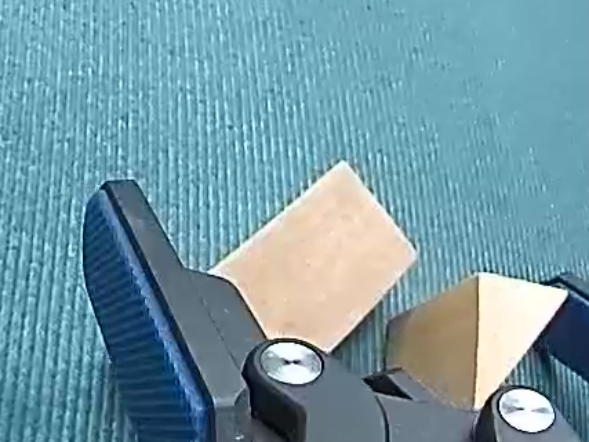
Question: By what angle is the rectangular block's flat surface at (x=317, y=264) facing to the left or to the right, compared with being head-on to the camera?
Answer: right by 35°

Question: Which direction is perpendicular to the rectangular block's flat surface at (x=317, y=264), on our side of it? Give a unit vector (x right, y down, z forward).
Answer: x=0.52, y=-0.37, z=-0.77

